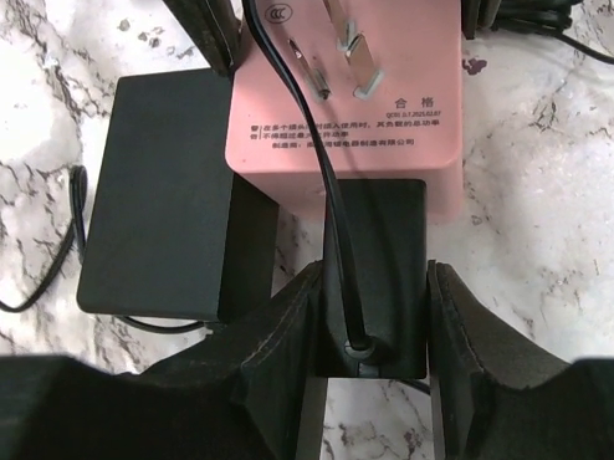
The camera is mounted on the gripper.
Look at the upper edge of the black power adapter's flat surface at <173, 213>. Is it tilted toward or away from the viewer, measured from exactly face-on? Away
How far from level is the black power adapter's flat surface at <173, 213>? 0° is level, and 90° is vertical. 1°
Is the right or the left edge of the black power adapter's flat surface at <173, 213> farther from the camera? Left
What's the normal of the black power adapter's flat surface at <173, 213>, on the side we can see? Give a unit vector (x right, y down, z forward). (-0.33, -0.20, -0.92)
